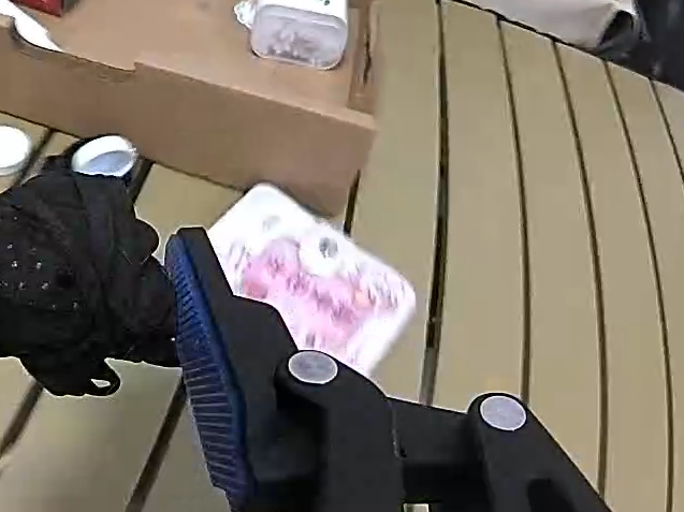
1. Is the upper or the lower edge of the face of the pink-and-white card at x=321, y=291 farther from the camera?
upper
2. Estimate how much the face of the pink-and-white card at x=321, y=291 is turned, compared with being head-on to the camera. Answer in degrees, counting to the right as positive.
18
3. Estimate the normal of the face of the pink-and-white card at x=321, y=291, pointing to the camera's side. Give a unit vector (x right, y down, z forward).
x=0.30, y=-0.49, z=-0.82
